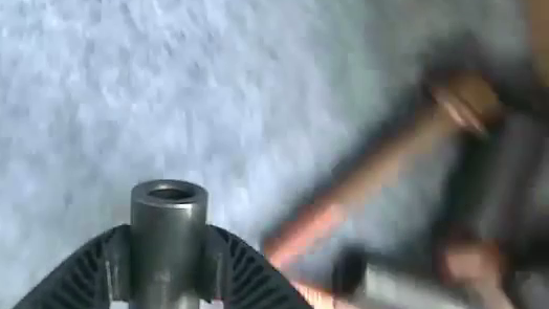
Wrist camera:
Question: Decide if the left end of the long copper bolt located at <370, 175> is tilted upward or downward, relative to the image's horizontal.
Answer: down

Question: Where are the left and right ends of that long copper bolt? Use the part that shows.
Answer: <268, 259> and <487, 81>

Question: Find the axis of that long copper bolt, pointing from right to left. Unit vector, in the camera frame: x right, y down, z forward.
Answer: x=-0.75, y=0.66, z=0.09

